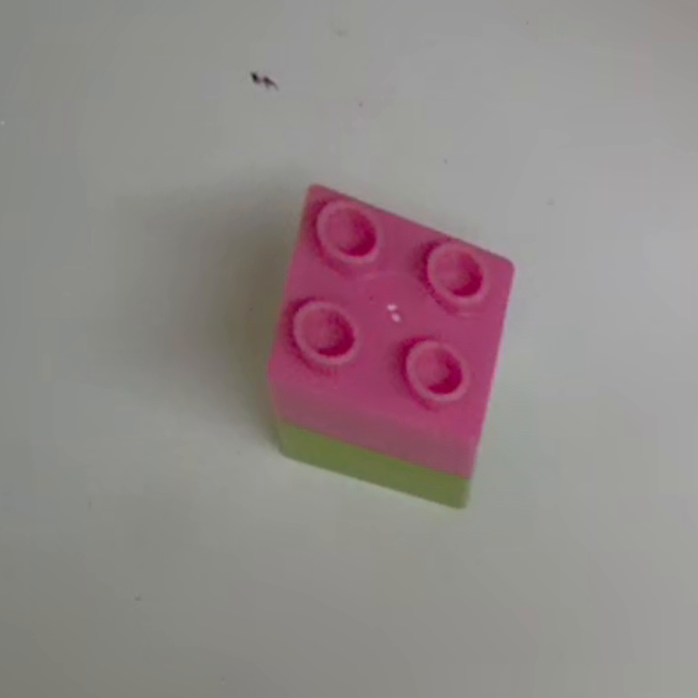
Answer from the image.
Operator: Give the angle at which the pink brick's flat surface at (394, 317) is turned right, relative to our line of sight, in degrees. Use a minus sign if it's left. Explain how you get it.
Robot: Normal (right, down, forward): (-0.07, -0.34, -0.94)
Result: -2
